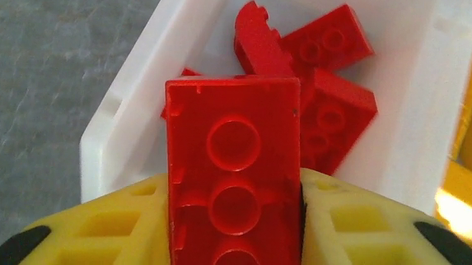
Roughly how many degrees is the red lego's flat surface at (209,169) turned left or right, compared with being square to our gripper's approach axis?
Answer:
5° right
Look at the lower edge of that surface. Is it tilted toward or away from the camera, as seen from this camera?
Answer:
Away from the camera
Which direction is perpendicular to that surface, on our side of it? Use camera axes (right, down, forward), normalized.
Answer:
[0.05, 0.18, -0.98]
